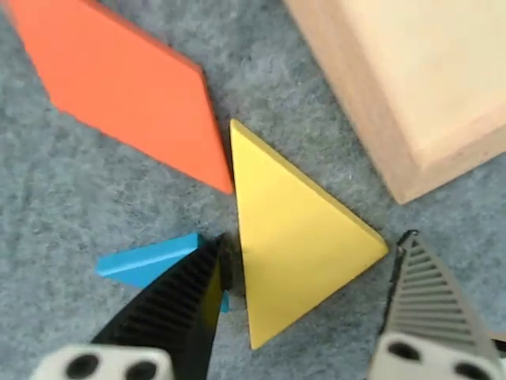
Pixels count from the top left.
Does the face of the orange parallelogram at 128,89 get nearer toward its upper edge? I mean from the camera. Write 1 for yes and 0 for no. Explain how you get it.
Normal (right, down, forward): x=0.08, y=0.52, z=-0.85
Result: 1
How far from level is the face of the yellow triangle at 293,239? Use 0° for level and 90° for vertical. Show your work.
Normal (right, down, forward): x=0.07, y=0.53, z=-0.84
Up: x=0.09, y=0.53, z=-0.84
Result: 1 deg.
